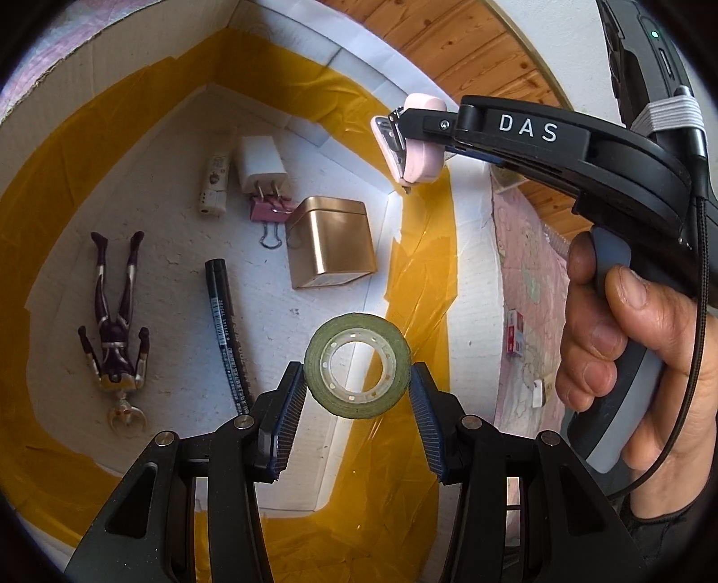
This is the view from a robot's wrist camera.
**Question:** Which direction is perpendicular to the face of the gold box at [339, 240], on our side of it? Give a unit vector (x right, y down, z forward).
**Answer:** (0.58, -0.14, -0.80)

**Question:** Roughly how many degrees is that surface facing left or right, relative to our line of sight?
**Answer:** 33 deg right

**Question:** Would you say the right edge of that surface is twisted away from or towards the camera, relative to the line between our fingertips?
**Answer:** Away

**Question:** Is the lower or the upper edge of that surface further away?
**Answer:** Upper

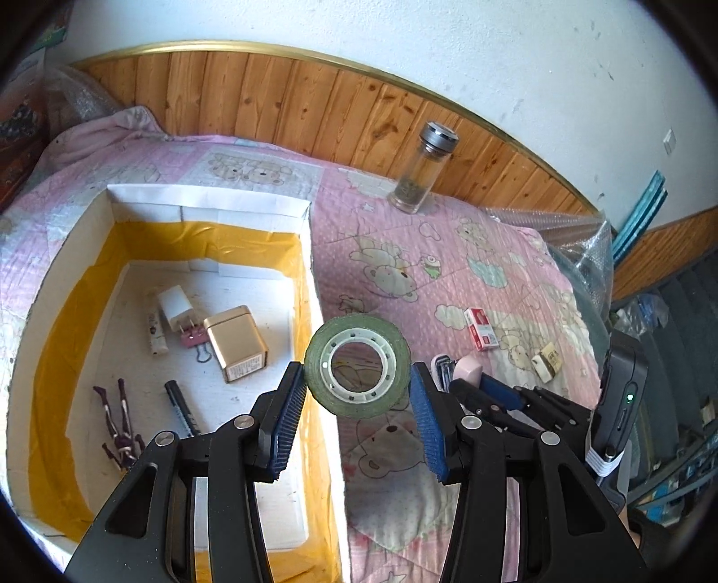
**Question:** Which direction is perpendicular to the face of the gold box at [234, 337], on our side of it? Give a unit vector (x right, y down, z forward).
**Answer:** (0.37, -0.55, -0.75)

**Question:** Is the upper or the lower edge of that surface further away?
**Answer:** Upper

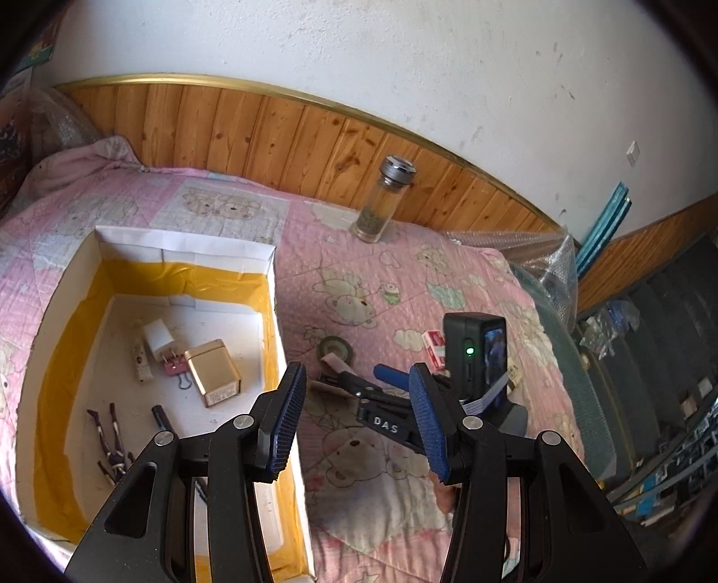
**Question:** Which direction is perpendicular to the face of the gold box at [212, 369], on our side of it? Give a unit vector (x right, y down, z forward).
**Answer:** (0.42, -0.61, -0.67)

